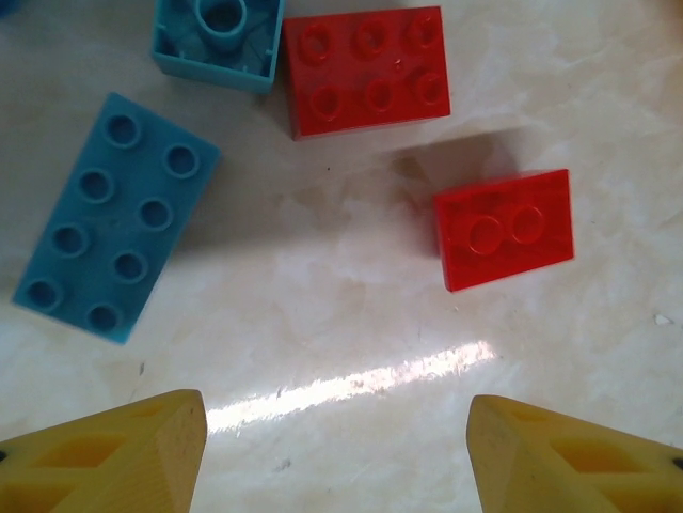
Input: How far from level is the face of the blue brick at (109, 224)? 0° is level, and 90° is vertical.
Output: 2 degrees
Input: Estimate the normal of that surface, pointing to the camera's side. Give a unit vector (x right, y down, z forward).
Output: (0.26, 0.16, -0.95)
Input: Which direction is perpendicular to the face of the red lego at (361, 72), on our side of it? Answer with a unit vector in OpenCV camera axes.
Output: (0.24, 0.20, -0.95)
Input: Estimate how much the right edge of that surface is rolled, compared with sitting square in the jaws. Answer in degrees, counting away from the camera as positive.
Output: 13
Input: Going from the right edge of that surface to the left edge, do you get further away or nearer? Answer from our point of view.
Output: Nearer
